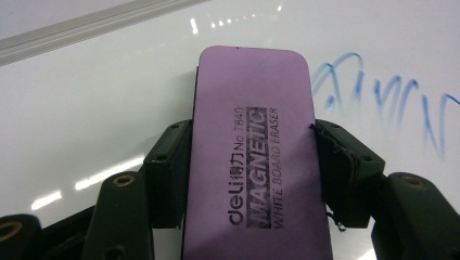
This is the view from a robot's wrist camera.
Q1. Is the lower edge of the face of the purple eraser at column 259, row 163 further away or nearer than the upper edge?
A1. Nearer.

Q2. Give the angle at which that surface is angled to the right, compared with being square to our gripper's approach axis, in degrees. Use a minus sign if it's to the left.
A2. 4

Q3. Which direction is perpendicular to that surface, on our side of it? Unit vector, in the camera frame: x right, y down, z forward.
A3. (0.06, -0.37, -0.93)

